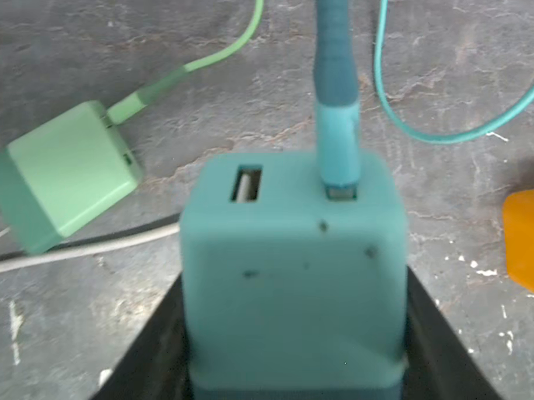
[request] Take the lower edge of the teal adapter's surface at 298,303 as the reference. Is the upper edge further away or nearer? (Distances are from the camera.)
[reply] nearer
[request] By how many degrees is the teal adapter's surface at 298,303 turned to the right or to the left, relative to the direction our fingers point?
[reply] 0°
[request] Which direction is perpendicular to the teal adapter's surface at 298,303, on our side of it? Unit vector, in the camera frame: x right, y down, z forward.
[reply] [-0.06, 0.47, -0.88]
